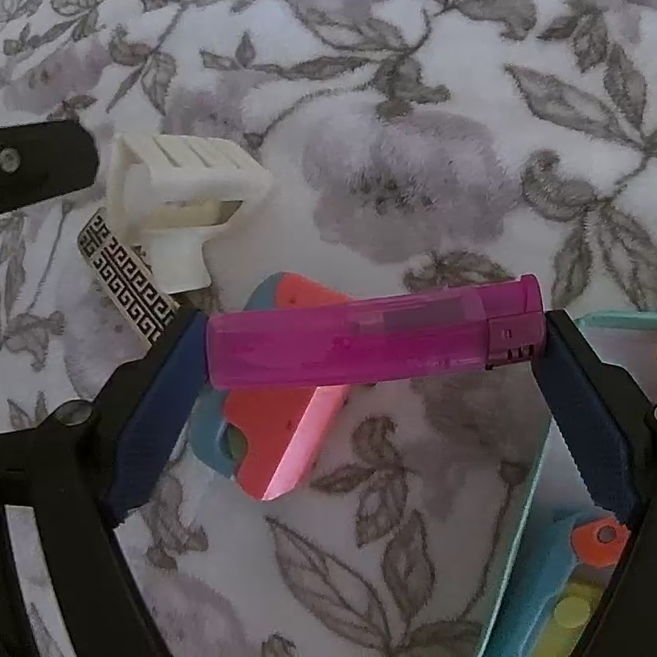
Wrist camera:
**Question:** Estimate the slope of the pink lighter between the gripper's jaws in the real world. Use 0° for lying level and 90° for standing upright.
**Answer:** 3 degrees

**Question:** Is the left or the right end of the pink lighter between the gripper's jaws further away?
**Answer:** The left end

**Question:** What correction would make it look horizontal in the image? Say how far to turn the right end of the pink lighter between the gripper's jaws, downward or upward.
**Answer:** Turn it downward by 7 degrees

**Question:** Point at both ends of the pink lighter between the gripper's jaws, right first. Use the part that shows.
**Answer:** (544,315) and (207,356)

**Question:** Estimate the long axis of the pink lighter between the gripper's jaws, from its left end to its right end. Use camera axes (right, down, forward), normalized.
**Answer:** [0.97, -0.11, -0.22]

